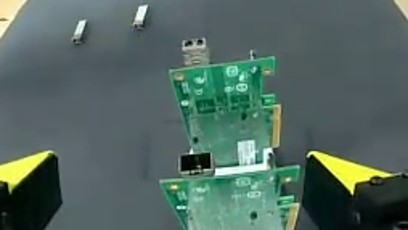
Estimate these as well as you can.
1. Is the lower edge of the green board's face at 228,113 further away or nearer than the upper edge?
further away
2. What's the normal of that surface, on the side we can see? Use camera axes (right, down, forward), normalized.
[0.04, 0.78, -0.62]
